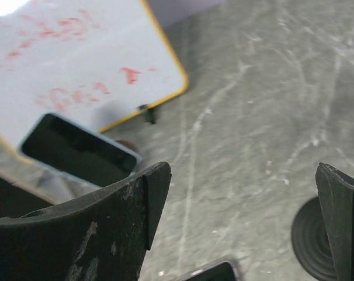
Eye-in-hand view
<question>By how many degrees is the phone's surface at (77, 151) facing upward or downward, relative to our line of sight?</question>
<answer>11 deg down</answer>
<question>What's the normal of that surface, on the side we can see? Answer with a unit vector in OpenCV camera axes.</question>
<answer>(0.29, 0.16, -0.95)</answer>
